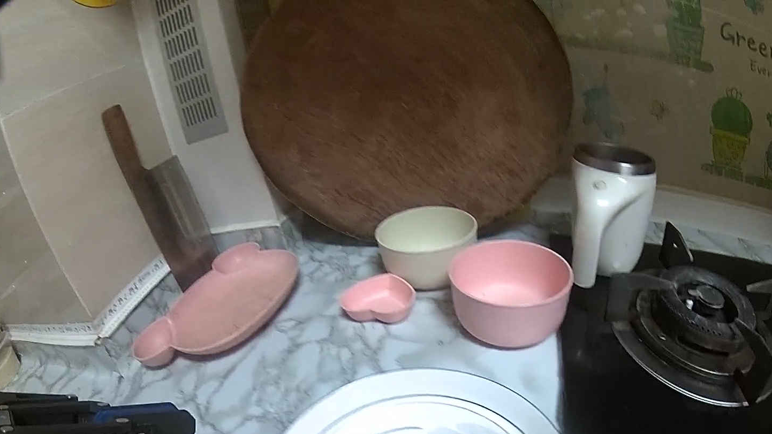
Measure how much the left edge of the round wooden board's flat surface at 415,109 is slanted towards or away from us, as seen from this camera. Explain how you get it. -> Normal (right, down, forward): x=-0.15, y=0.46, z=-0.87
Result: Away from us by 5°
